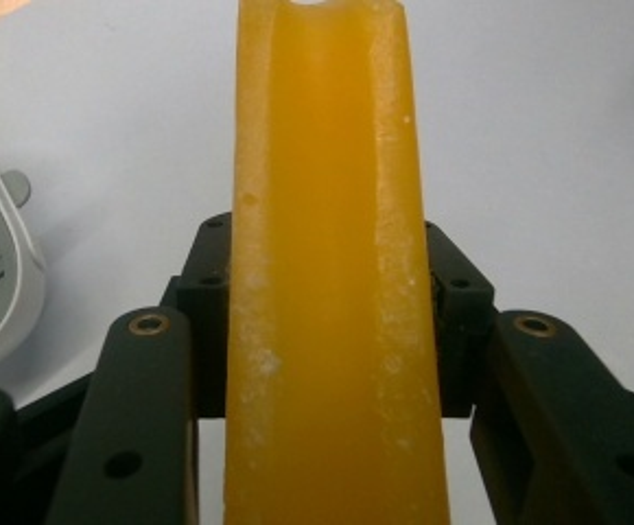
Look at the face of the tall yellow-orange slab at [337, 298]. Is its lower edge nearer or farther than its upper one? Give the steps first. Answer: Normal (right, down, forward): (0.06, -0.27, -0.96)
Result: Nearer
